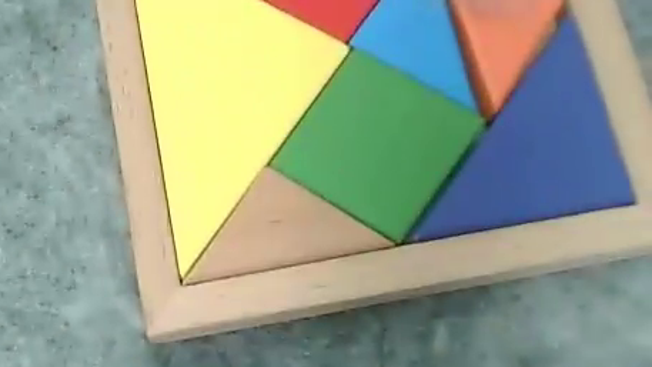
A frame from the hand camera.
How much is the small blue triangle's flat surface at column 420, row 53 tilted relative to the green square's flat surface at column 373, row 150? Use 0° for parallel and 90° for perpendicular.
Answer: 1 degree
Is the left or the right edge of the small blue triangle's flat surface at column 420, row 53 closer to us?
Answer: the left edge
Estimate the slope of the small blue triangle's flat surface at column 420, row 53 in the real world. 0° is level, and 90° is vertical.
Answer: 3 degrees
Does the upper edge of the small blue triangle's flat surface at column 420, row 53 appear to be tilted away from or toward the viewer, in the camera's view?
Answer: away from the viewer
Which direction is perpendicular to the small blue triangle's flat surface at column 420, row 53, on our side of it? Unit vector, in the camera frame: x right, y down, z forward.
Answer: [0.12, -0.44, -0.89]
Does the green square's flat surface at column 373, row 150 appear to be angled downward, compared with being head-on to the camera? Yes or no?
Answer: no
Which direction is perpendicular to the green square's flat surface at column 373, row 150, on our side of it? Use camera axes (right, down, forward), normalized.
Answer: [0.10, -0.42, -0.90]
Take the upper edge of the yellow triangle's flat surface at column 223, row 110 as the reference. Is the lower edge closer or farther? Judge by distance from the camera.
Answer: closer
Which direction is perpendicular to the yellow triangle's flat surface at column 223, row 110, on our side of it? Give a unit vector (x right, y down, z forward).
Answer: [0.07, -0.43, -0.90]
